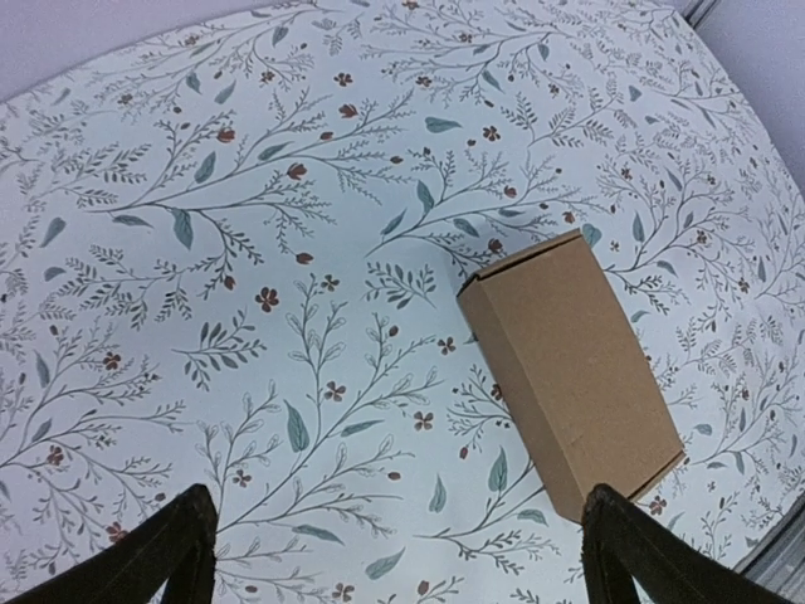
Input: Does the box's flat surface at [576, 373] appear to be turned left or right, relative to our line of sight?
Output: right
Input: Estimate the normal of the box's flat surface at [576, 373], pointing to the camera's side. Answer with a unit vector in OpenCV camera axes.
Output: (0.13, -0.27, -0.95)
